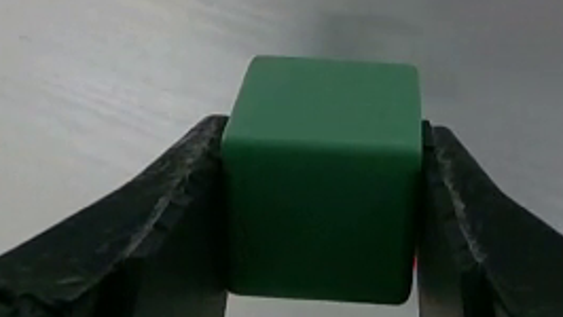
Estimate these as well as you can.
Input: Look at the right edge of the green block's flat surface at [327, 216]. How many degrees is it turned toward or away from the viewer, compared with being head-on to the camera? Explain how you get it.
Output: Normal (right, down, forward): x=-0.14, y=0.49, z=-0.86
Result: toward by 7°
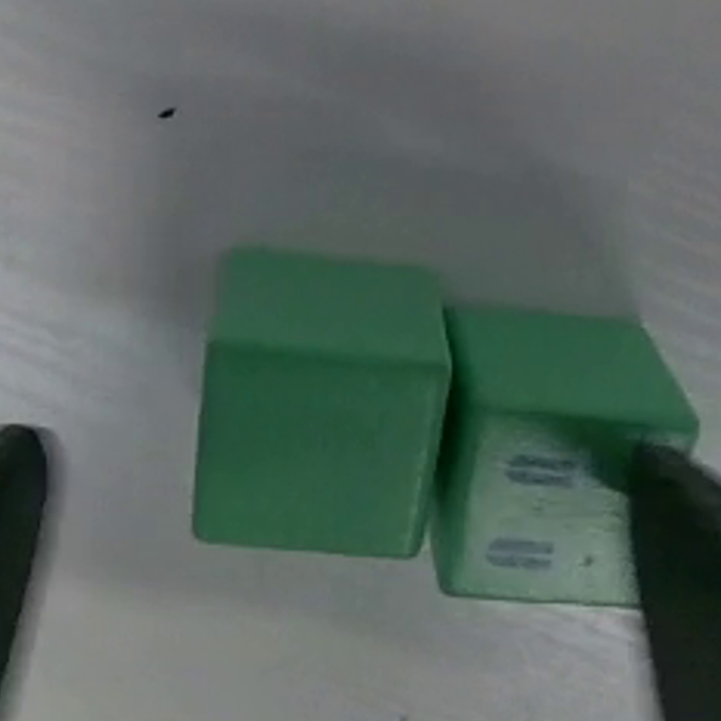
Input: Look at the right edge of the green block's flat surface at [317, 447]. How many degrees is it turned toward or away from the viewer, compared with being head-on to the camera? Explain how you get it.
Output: Normal (right, down, forward): x=0.06, y=0.40, z=-0.91
Result: away by 2°
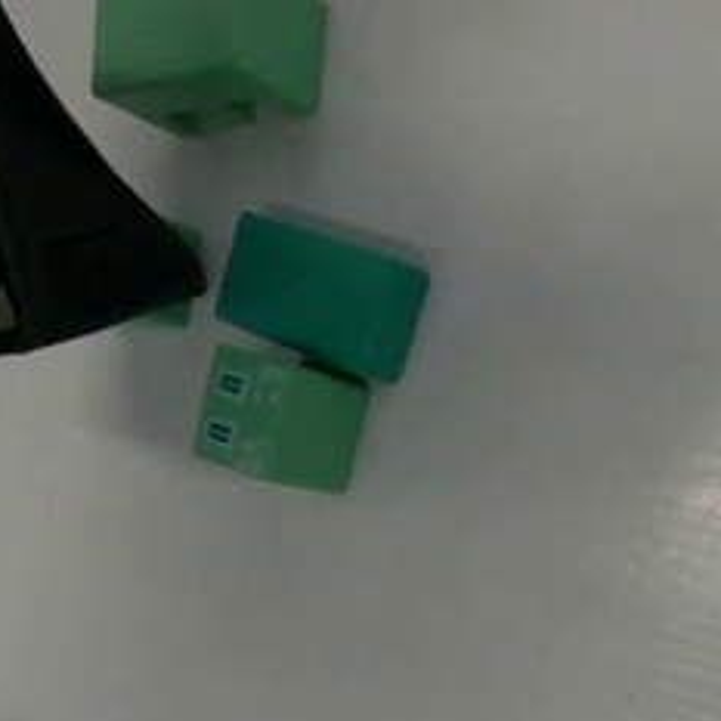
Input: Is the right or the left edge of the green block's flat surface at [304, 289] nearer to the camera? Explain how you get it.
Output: Normal (right, down, forward): x=-0.66, y=-0.20, z=-0.73
Result: right
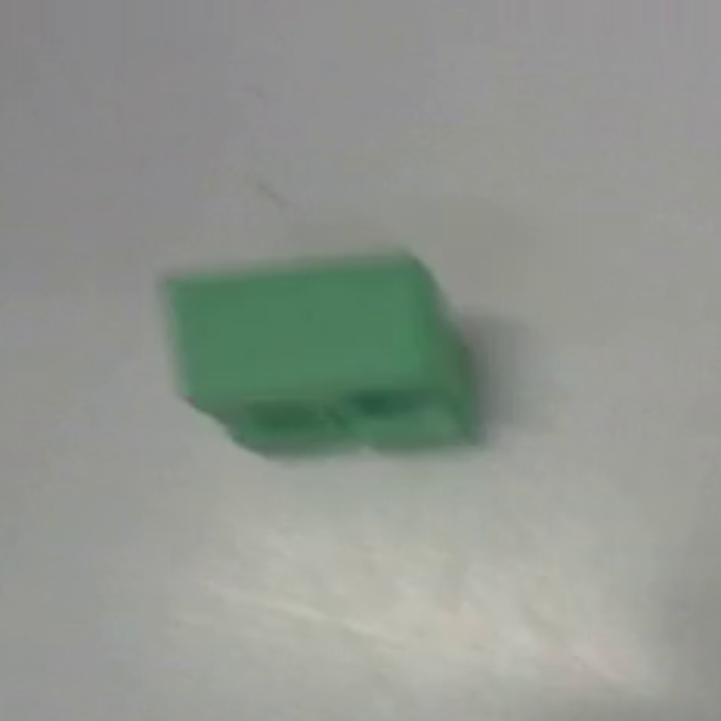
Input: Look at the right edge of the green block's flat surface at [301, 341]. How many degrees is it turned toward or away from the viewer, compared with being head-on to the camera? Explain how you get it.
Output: Normal (right, down, forward): x=-0.25, y=-0.20, z=-0.95
Result: toward by 17°
